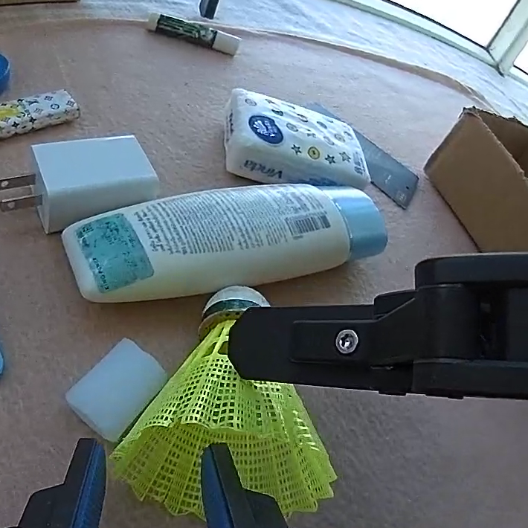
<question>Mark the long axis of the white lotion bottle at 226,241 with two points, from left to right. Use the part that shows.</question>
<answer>67,267 and 385,222</answer>
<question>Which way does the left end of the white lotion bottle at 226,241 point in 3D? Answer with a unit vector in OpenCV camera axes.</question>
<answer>x=-0.85, y=0.14, z=-0.51</answer>
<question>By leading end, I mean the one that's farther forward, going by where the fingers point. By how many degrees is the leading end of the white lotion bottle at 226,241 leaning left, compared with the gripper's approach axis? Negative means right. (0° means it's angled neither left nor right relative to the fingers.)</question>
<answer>-73</answer>
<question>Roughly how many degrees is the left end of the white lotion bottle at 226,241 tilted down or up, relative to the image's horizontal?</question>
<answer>down by 8 degrees</answer>
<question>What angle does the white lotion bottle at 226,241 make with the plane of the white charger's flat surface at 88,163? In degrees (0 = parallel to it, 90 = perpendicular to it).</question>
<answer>5 degrees</answer>
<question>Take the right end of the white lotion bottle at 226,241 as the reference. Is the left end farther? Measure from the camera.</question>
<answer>no</answer>
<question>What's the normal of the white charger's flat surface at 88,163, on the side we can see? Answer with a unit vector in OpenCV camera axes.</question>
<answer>x=0.44, y=-0.56, z=-0.70</answer>
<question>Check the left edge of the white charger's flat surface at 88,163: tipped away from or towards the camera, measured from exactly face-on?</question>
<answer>towards</answer>
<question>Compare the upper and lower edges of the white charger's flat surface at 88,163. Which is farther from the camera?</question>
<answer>upper</answer>
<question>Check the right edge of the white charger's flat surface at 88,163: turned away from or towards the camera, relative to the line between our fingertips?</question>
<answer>away</answer>
